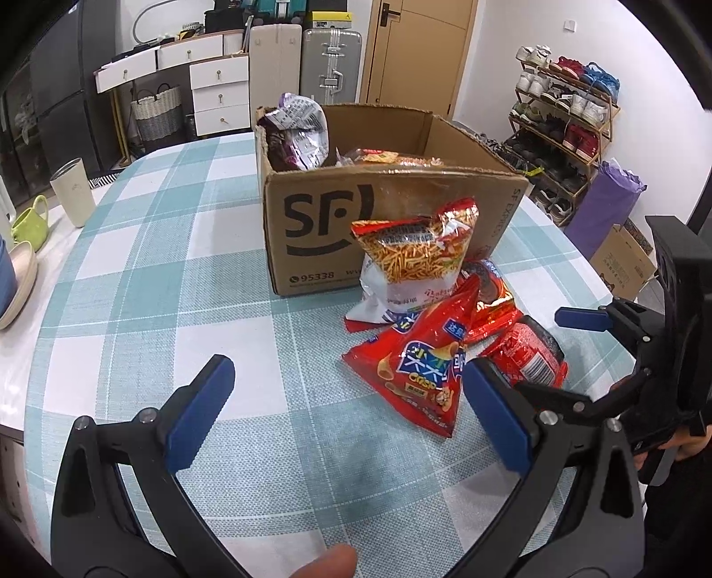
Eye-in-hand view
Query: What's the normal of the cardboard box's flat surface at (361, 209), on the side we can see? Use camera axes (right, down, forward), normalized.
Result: x=0.28, y=0.78, z=-0.56
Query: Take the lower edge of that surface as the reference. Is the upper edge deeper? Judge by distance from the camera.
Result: No
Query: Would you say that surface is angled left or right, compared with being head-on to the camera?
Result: Right
